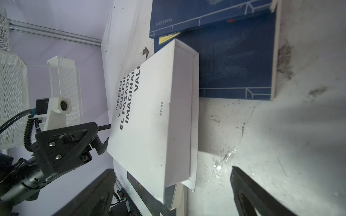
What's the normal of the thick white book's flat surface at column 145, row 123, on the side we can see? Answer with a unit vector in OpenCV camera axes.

[-0.76, -0.14, -0.64]

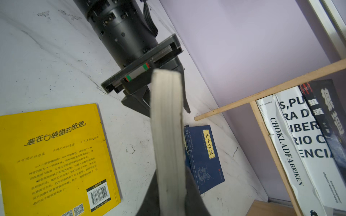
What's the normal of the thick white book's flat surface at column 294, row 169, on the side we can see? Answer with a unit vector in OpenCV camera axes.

[-0.73, 0.08, -0.68]

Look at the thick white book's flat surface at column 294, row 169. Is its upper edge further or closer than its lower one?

closer

